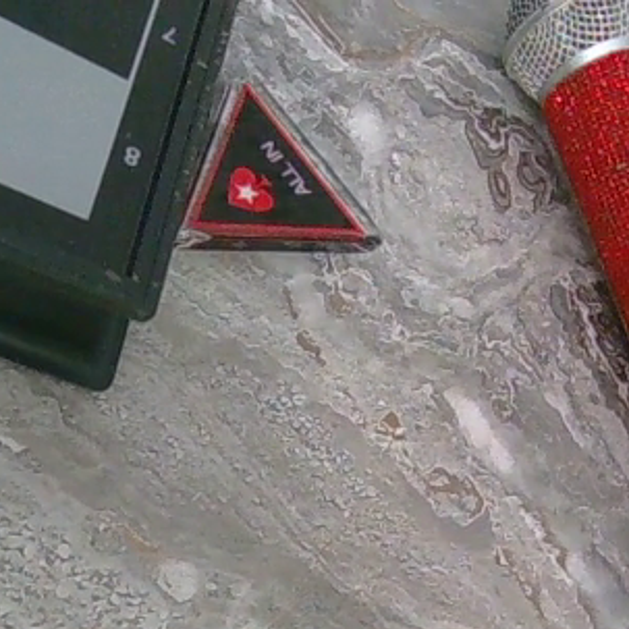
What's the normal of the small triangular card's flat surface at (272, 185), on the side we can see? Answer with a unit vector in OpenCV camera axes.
(0.46, -0.44, -0.77)

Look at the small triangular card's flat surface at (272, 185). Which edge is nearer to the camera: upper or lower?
lower

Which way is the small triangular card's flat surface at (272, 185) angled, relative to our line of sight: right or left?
right

